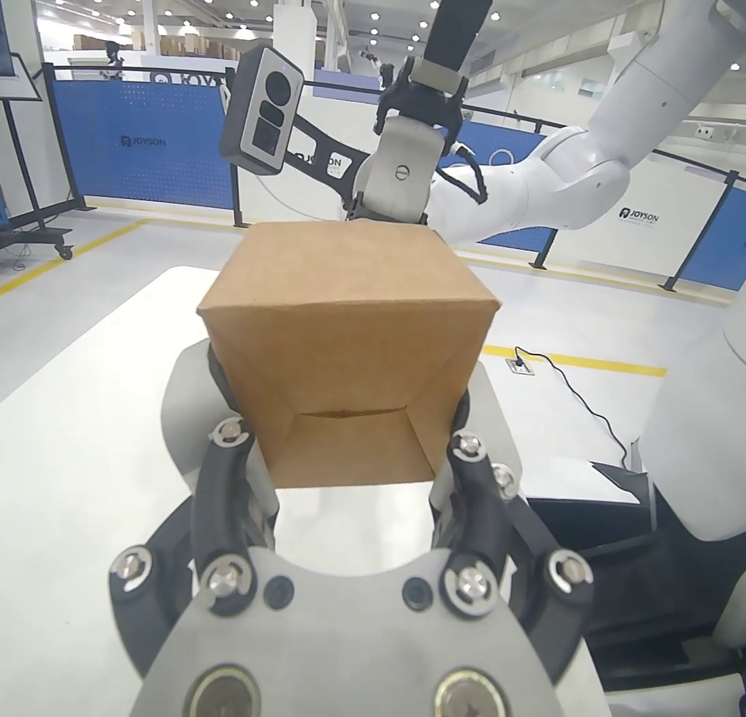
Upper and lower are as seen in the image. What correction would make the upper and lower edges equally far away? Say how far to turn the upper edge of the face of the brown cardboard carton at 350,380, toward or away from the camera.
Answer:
turn it 37 deg away from the camera
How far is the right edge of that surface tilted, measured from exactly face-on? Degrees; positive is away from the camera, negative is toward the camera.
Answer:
4
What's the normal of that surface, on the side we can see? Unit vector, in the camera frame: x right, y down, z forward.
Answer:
x=0.11, y=0.55, z=-0.83
